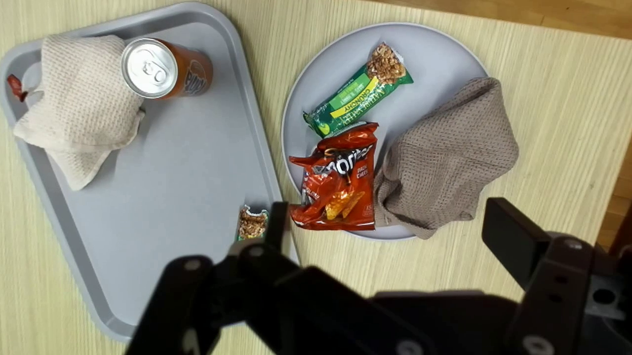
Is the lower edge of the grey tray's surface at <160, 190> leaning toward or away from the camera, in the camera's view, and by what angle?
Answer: Away by 18 degrees
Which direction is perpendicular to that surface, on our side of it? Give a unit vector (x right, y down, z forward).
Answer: (-0.03, 0.25, -0.97)
